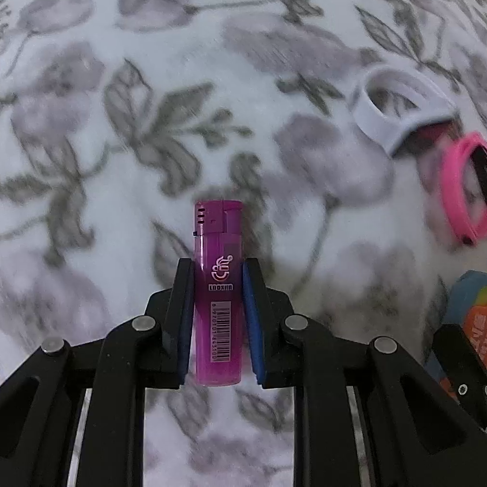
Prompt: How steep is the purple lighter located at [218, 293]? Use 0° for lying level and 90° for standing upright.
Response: 1 degree.

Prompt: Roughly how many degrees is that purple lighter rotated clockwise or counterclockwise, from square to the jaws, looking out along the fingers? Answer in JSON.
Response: {"direction": "CW", "degrees": 2}

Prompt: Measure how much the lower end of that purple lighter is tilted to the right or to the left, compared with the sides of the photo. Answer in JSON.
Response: {"direction": "left", "degrees": 2}

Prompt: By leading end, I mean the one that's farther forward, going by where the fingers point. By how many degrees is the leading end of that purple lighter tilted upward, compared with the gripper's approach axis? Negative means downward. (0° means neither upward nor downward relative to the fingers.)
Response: 63

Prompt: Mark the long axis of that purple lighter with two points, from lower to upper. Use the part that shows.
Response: [215, 385] and [220, 200]

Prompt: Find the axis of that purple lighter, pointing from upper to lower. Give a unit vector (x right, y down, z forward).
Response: x=-0.02, y=1.00, z=-0.04

